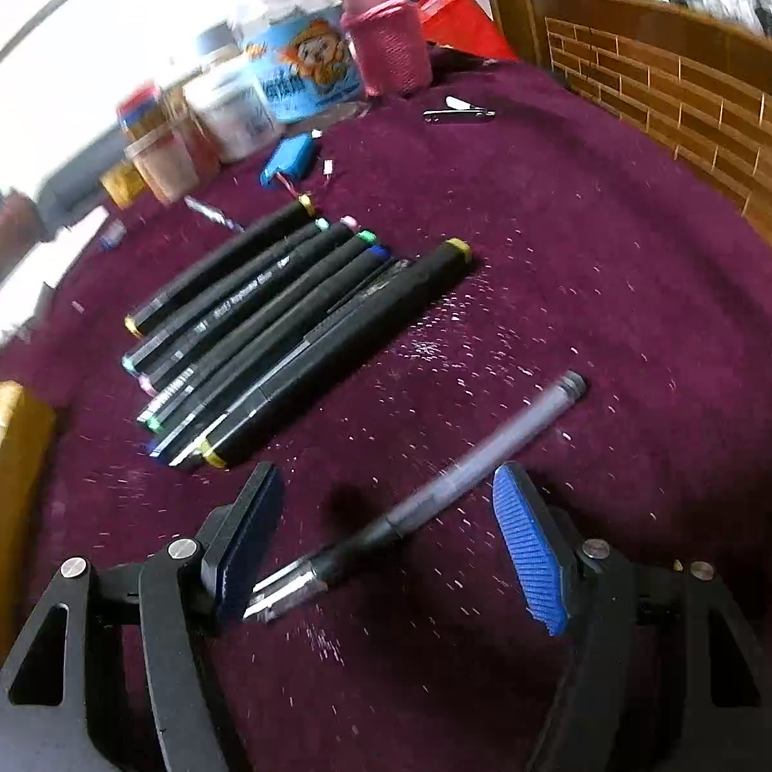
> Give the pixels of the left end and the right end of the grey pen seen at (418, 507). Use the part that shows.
(239, 615) and (583, 376)
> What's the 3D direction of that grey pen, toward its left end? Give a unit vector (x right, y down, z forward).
x=-0.82, y=0.56, z=-0.10
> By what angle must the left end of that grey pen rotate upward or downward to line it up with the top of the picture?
turn it up by 35°
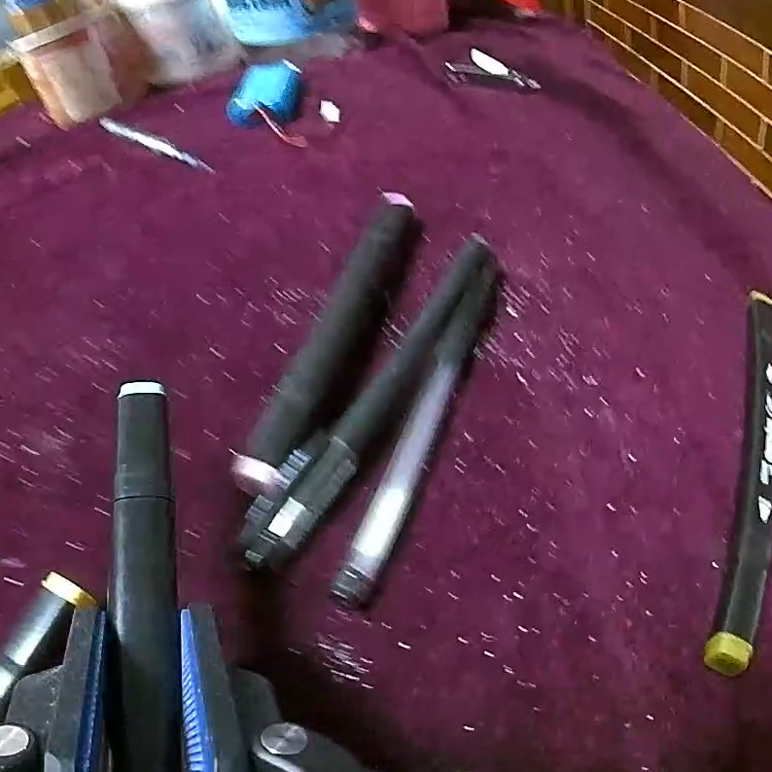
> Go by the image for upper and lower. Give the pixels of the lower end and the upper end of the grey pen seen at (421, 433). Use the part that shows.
(341, 601) and (486, 259)
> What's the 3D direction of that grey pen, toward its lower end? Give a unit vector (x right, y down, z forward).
x=-0.36, y=0.72, z=-0.59
